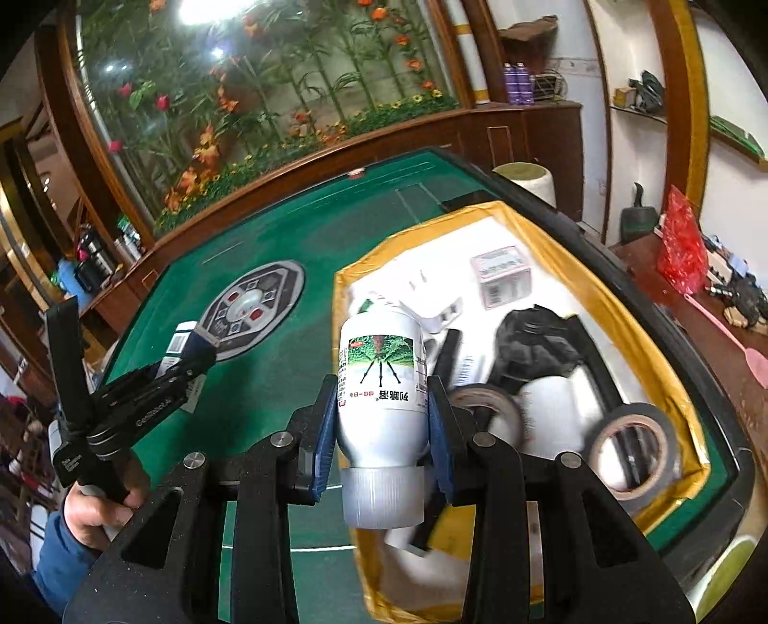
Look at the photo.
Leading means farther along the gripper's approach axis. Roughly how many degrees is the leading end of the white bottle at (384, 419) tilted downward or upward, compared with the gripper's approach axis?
49 degrees up.
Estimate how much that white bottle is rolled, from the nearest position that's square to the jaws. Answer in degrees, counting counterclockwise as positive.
-3
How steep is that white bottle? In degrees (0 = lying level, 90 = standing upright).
18 degrees.
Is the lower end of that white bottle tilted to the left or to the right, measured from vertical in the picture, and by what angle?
2 degrees left.
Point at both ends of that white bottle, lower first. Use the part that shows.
(380, 528) and (387, 309)
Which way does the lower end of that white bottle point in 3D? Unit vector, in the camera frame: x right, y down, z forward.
x=-0.03, y=0.90, z=-0.44
